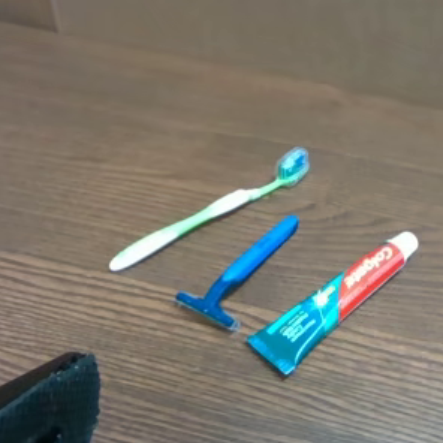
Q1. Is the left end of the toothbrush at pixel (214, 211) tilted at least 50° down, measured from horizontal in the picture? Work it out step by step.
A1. Ends: left (107, 265); right (312, 162)
Result: no

